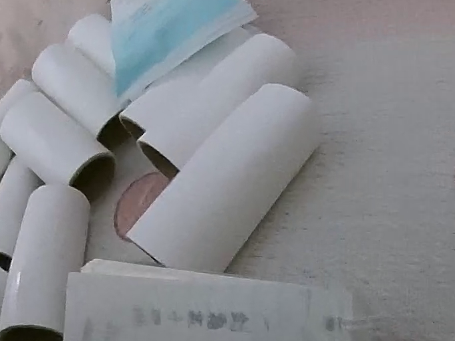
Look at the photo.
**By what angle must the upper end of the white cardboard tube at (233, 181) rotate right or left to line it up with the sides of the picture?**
turn it 40° left

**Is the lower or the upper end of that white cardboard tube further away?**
upper

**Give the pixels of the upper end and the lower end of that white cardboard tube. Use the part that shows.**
(306, 97) and (163, 268)

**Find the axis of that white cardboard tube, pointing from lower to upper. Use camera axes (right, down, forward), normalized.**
(0.61, -0.72, 0.34)

